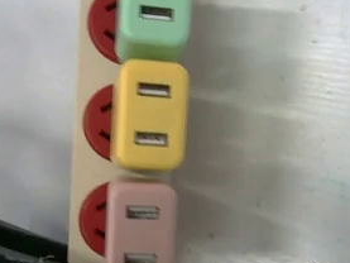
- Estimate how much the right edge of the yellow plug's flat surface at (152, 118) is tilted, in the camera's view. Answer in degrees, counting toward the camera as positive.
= -2
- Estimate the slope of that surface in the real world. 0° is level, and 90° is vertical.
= 40 degrees
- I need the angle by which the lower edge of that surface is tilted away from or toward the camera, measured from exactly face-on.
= 5 degrees toward
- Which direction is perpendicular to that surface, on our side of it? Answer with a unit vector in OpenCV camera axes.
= [0.07, -0.06, -1.00]
